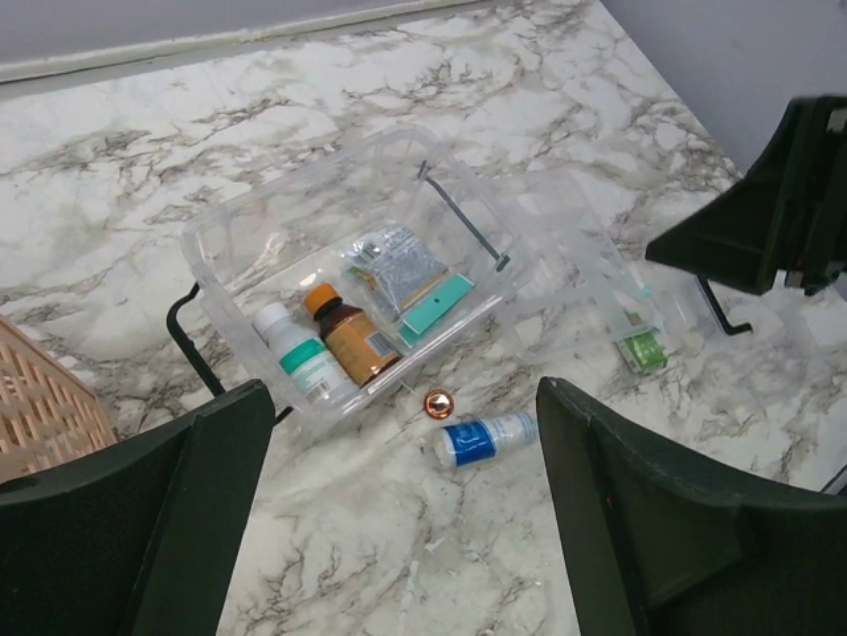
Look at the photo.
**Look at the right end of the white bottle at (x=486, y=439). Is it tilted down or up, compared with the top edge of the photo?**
up

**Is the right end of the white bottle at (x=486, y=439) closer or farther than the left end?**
farther

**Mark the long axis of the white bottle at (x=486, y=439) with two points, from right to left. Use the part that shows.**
(x=538, y=426) and (x=434, y=452)

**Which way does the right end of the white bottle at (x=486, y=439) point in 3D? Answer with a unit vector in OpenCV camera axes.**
x=0.94, y=-0.16, z=0.30

